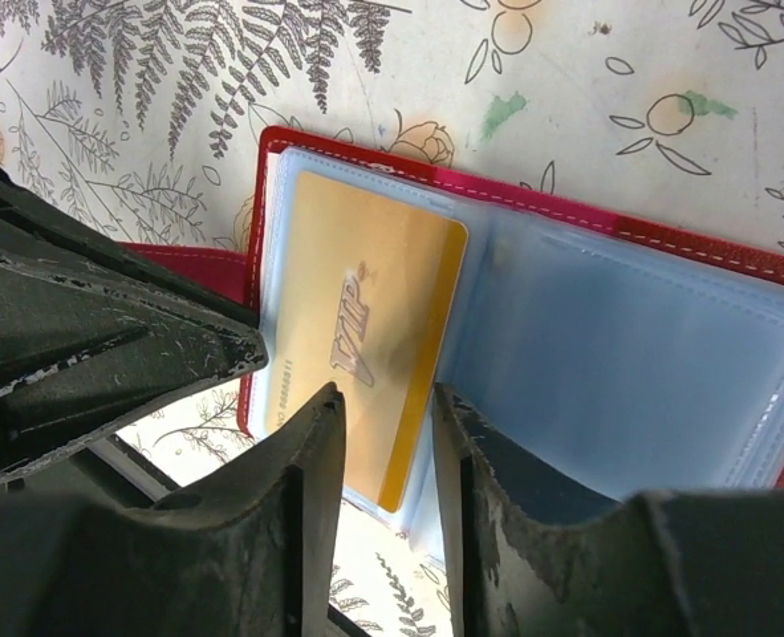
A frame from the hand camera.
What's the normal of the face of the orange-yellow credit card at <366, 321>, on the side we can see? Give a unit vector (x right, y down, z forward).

x=-0.55, y=0.21, z=-0.81

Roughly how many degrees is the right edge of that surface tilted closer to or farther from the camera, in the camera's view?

closer to the camera by 37°

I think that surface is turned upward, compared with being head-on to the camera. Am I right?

no

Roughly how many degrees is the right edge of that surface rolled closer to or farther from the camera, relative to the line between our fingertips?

closer to the camera by 33°

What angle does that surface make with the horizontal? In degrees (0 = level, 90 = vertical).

1°

